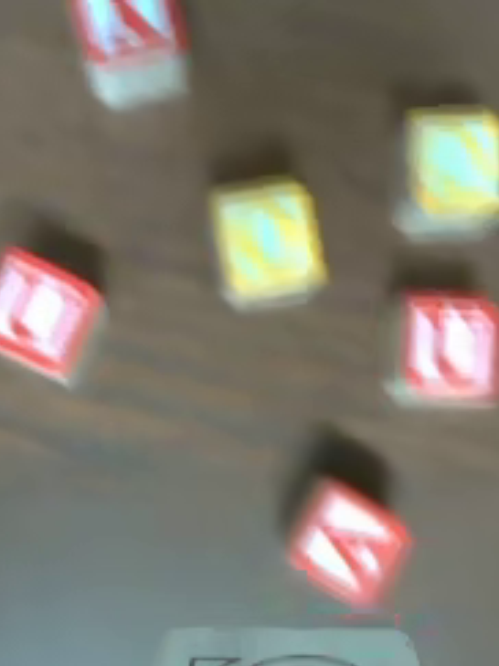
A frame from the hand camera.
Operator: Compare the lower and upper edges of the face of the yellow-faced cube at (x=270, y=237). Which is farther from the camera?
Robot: upper
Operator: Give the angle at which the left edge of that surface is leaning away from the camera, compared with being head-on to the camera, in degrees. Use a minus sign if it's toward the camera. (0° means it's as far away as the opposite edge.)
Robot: -4
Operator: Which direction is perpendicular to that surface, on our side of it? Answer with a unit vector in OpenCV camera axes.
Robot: (0.04, -0.12, -0.99)
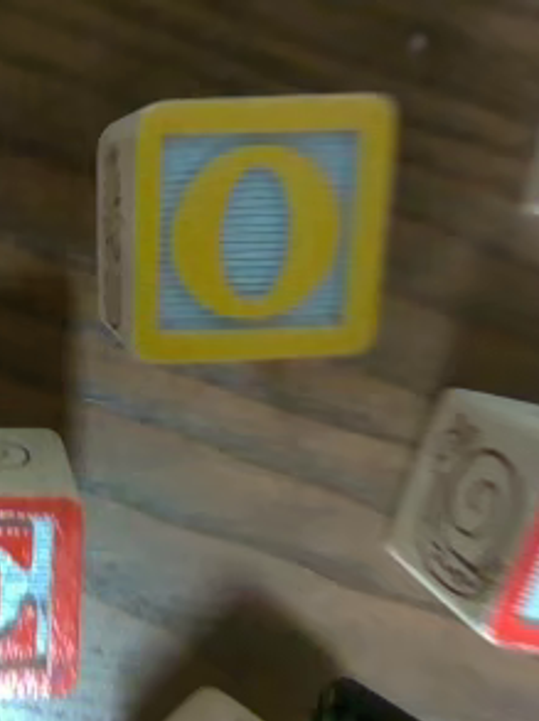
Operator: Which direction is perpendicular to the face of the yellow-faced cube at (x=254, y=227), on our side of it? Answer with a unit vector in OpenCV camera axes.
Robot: (0.32, 0.21, -0.92)
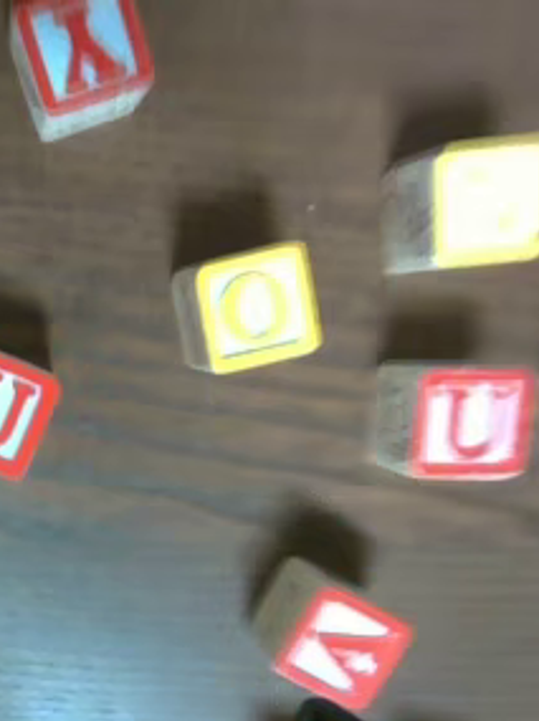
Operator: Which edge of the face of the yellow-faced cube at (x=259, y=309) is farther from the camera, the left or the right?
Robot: right
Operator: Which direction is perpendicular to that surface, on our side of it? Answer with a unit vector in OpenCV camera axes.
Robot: (0.32, 0.05, -0.94)
